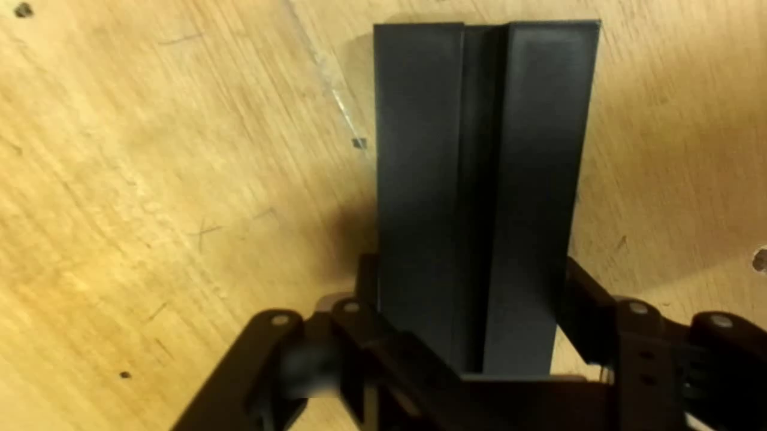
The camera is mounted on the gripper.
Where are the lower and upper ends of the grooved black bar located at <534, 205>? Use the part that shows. <516, 379> and <554, 22>
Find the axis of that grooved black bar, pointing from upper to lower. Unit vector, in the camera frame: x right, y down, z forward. (0.03, 0.93, 0.36)
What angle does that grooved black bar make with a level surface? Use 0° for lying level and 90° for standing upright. 0 degrees
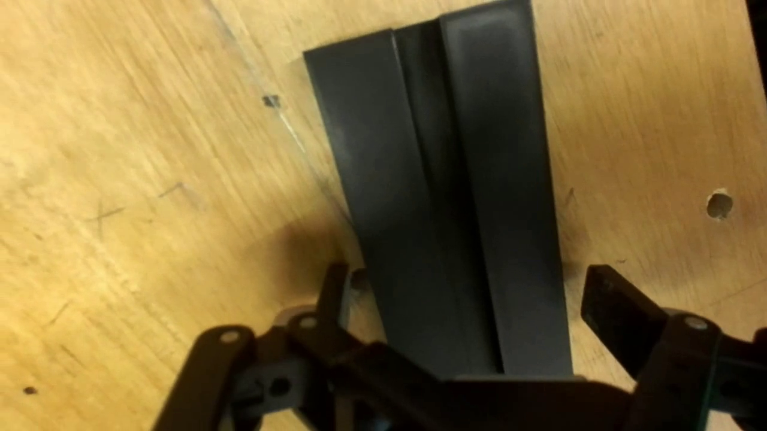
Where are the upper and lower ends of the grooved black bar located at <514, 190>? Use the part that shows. <485, 4> and <543, 375>
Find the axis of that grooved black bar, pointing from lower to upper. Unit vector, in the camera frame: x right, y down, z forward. (-0.25, -0.90, -0.35)
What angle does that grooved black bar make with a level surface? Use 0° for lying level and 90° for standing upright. 0 degrees
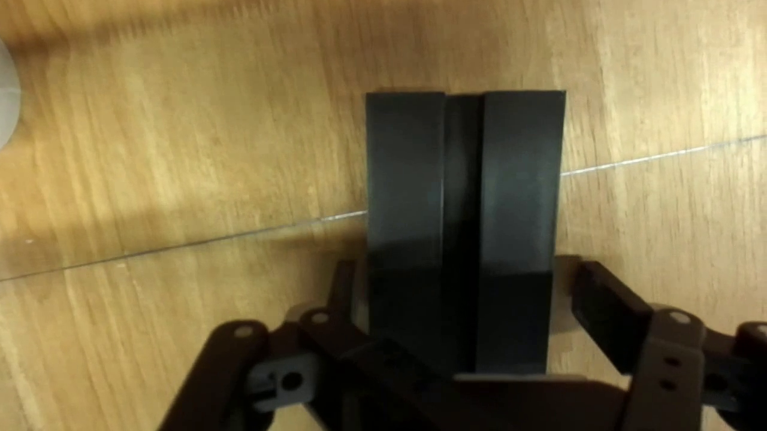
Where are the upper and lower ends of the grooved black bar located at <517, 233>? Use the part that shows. <528, 91> and <506, 377>
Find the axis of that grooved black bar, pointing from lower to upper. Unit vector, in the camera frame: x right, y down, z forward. (0.02, -0.98, -0.18)
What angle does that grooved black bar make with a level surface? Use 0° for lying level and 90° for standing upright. 1 degree
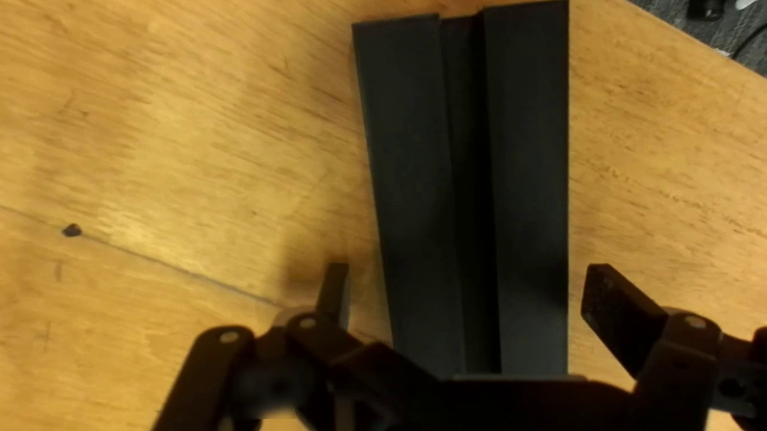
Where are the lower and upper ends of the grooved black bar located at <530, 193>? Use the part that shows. <534, 376> and <526, 2>
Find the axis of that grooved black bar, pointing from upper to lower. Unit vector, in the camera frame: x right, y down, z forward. (0.13, 0.94, 0.31)
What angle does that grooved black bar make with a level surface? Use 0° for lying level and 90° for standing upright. 1 degree
